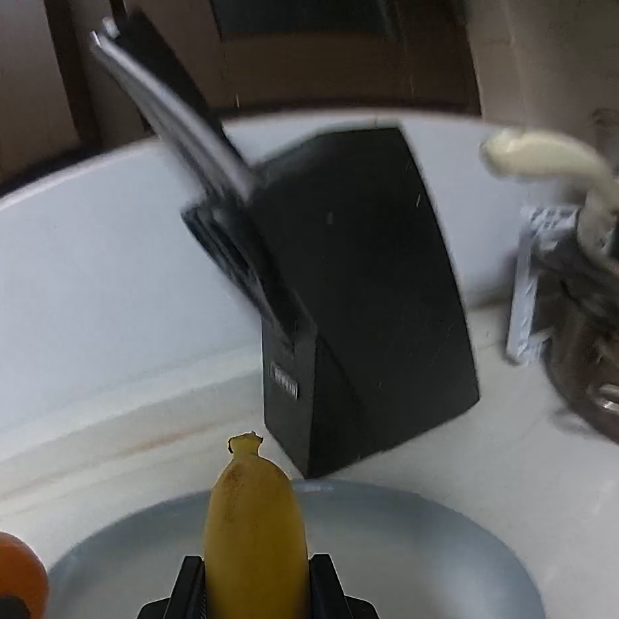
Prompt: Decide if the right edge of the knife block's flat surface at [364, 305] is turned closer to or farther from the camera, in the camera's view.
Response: Farther.

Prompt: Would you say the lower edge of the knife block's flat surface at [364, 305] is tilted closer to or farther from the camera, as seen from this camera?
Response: Farther.

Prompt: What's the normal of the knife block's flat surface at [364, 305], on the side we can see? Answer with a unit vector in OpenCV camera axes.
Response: (0.44, 0.31, -0.84)

